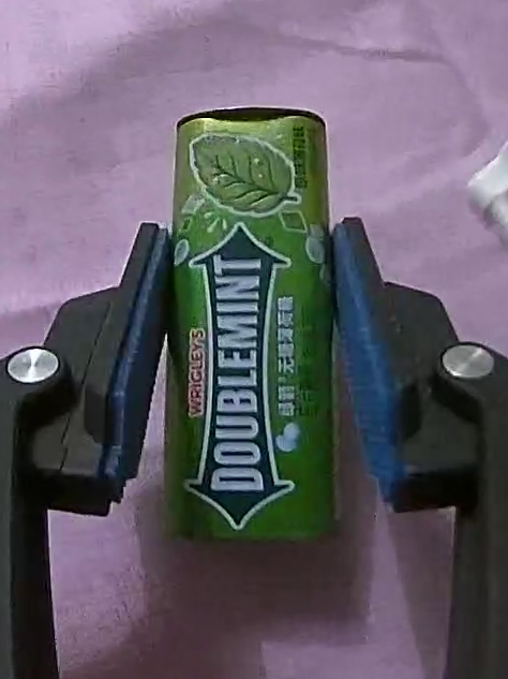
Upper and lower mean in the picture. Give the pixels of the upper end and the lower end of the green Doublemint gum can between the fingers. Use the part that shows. (x=255, y=109) and (x=247, y=541)
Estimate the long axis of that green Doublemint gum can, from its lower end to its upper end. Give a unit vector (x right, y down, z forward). x=0.02, y=-1.00, z=0.04
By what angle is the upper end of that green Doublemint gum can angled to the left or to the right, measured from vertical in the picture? 1 degree right
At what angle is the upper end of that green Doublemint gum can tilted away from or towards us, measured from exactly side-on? 3 degrees away
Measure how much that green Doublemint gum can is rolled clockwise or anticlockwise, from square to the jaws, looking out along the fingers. 1 degree clockwise
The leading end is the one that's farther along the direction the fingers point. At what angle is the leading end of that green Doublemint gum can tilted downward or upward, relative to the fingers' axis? 51 degrees up
